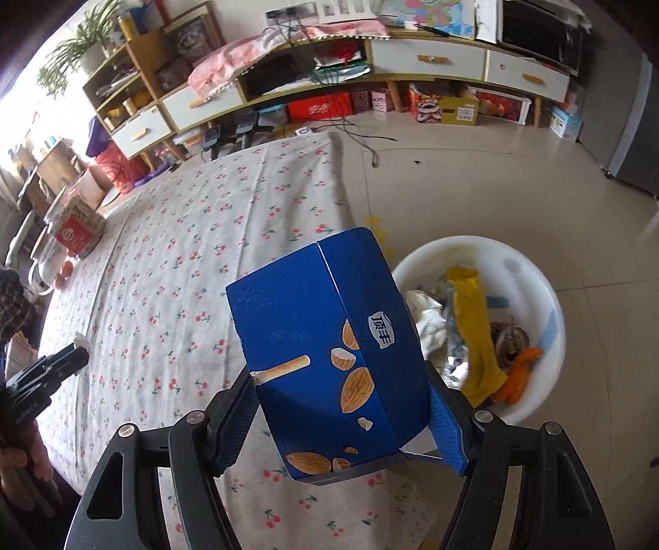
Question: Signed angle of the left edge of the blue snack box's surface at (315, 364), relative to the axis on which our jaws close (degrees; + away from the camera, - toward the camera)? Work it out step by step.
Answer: Normal (right, down, forward): x=-0.25, y=-0.22, z=-0.94
Line between the fingertips: x=1.00, y=0.00, z=-0.04
Result: 12

